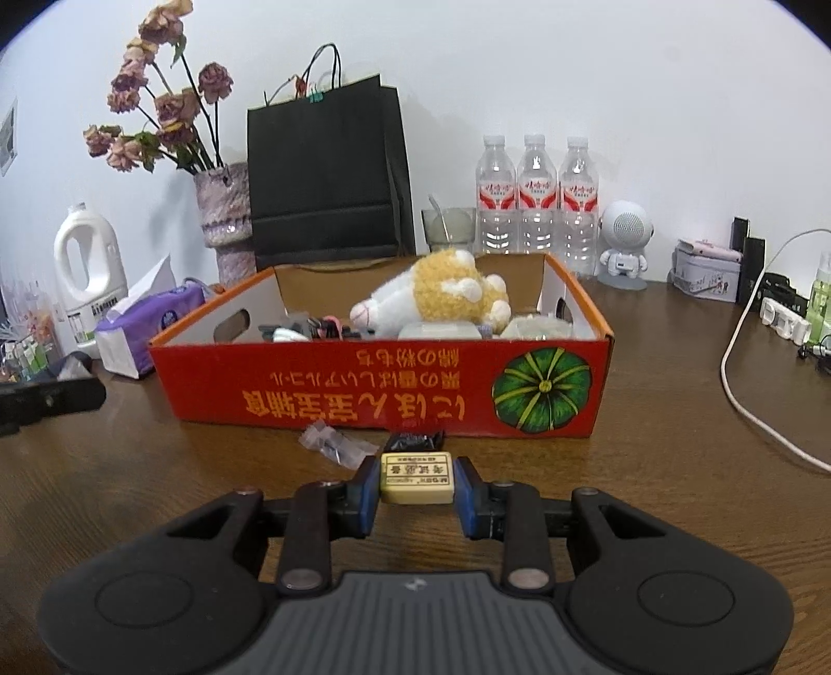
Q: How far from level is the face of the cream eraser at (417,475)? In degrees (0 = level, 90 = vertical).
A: 9°
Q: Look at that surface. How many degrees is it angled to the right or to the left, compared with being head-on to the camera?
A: left by 1°
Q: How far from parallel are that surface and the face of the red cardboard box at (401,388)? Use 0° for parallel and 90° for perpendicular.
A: 85°
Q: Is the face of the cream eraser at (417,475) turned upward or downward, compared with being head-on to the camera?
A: up
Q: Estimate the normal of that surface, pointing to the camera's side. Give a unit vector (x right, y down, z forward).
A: [-0.02, -0.85, -0.53]
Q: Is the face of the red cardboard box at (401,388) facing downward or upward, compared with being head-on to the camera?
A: down
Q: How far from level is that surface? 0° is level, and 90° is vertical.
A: 87°
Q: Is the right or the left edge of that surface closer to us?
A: right
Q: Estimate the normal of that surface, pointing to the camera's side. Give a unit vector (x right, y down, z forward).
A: [-0.14, 0.45, -0.88]
